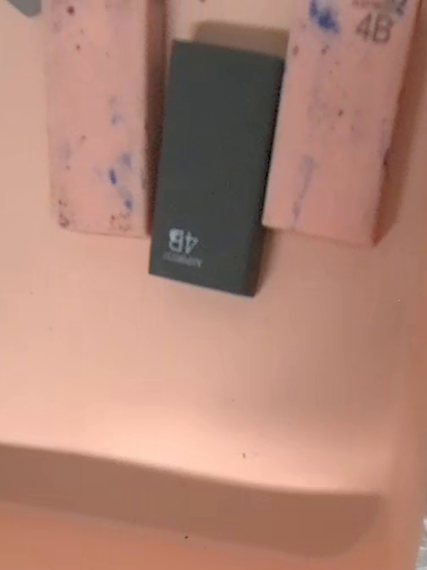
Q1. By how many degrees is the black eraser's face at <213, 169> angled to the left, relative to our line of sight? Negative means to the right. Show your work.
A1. Normal (right, down, forward): (-0.36, -0.06, -0.93)
Result: 21

